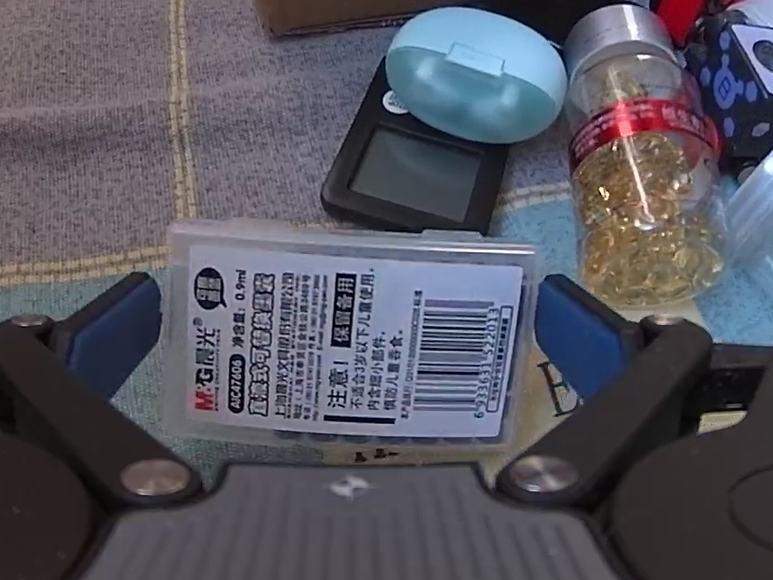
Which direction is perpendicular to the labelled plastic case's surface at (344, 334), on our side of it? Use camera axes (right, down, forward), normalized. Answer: (0.06, 0.15, -0.99)
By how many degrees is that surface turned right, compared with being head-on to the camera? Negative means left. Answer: 0
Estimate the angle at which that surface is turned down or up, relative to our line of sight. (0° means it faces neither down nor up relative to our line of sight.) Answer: 12° down.
